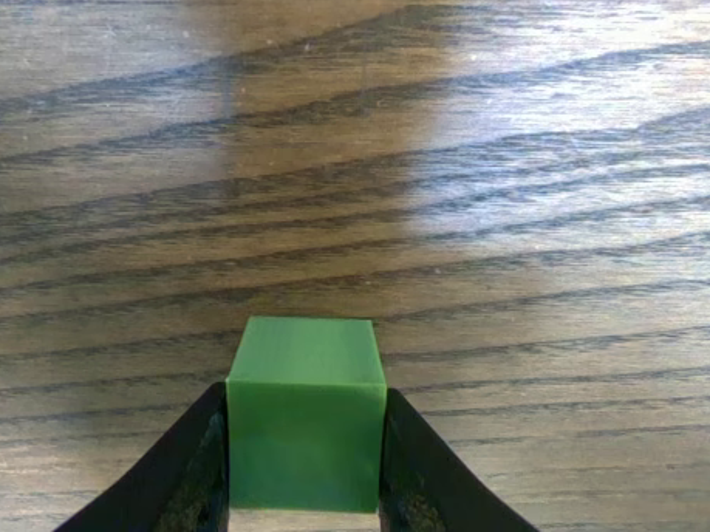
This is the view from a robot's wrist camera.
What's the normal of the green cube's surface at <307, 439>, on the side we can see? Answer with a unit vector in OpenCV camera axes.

x=0.09, y=0.15, z=-0.98

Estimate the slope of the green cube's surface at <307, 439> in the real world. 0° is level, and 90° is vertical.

8°

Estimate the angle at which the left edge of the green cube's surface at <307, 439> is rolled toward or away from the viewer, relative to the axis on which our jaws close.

toward by 4°

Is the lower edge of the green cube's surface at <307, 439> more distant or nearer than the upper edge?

more distant

